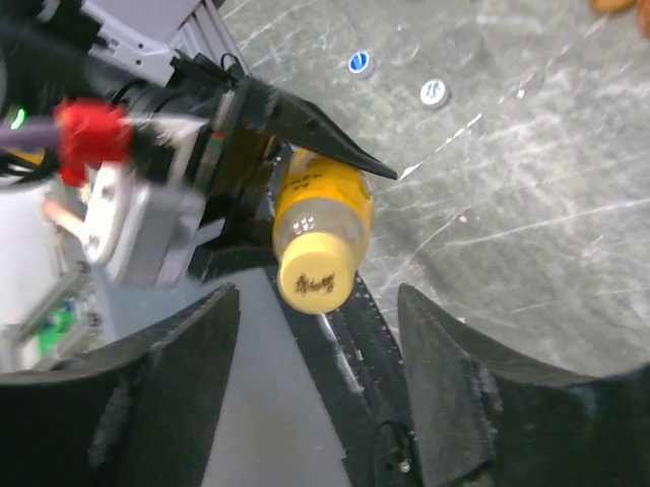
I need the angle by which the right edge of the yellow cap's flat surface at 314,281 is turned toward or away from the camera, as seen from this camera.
7° toward.
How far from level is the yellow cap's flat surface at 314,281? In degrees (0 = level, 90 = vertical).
36°.
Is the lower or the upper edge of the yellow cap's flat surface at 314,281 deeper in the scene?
Lower.
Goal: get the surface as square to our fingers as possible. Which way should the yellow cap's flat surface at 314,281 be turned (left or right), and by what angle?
Turn it 4° right.
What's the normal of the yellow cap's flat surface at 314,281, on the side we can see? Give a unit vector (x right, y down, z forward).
(-0.09, 0.26, -0.96)
